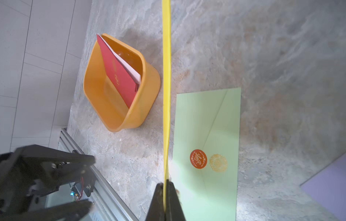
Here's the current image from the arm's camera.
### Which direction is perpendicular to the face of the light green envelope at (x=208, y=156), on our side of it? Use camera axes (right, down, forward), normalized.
[-0.52, -0.13, -0.84]

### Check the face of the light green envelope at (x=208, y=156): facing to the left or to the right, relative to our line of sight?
To the left.

